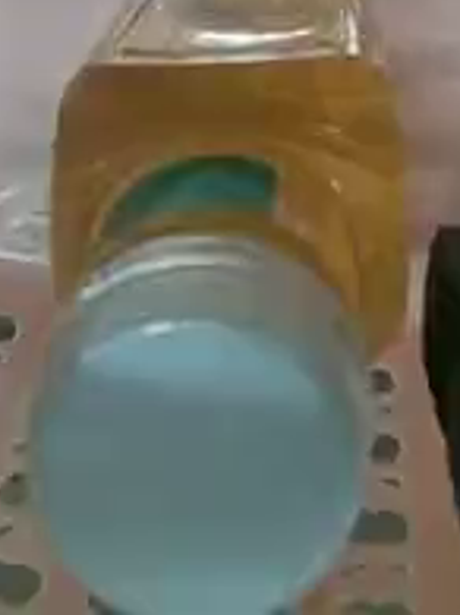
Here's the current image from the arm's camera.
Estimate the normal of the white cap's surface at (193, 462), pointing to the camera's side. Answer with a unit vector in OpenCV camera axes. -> (-0.06, 0.39, -0.92)
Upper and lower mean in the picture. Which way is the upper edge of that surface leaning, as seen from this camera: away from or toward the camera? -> Toward
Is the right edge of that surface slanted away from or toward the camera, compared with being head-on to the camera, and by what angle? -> 6° toward
